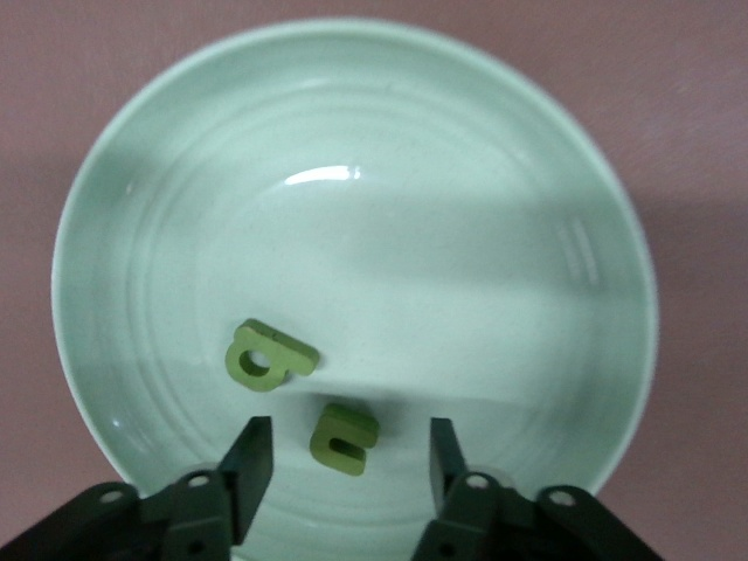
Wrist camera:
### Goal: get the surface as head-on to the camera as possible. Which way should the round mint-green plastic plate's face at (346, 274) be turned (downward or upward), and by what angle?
turn it upward by 14 degrees

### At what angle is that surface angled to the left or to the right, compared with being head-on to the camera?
to the left by 10 degrees

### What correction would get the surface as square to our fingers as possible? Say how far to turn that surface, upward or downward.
turn it upward by 10 degrees

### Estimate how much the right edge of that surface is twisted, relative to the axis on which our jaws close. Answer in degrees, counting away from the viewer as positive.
-6

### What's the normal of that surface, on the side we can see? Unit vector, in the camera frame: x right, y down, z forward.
[-0.10, 0.26, -0.96]

